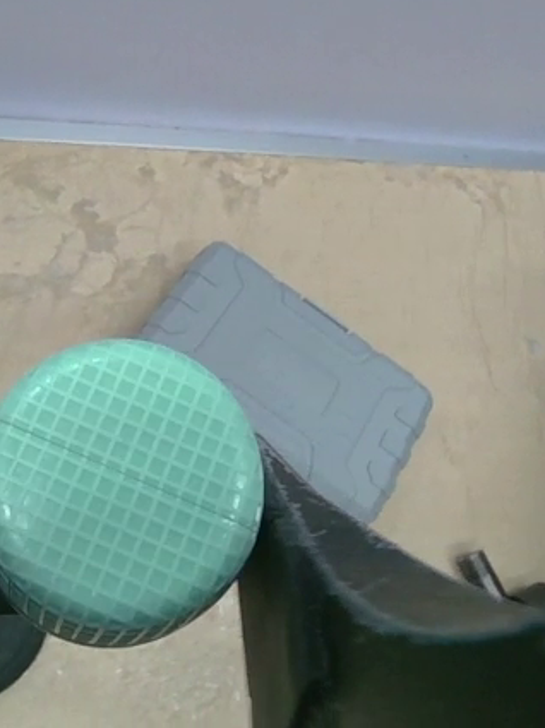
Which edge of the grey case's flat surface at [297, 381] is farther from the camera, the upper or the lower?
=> the upper edge
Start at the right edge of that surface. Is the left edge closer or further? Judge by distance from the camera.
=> closer
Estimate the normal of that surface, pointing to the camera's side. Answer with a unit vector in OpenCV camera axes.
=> [0.37, -0.34, -0.87]
